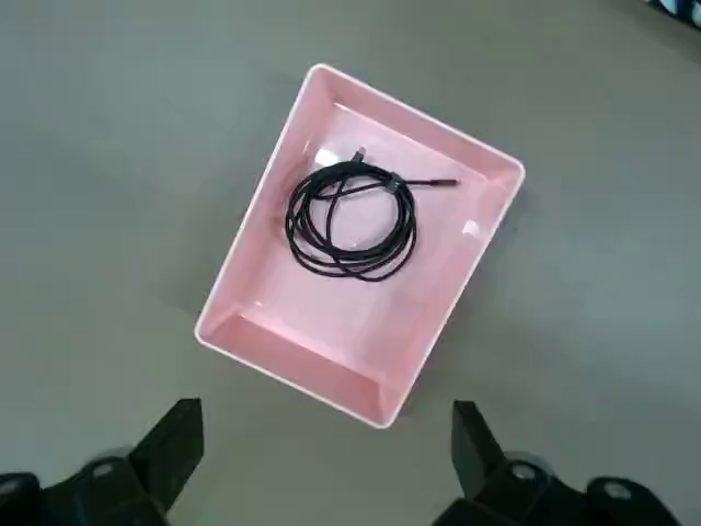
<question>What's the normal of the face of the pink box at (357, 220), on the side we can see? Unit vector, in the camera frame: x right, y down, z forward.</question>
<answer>[-0.05, 0.14, -0.99]</answer>
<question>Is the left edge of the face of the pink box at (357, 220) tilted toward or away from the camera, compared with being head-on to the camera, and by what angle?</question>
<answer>2 deg away from the camera.</answer>
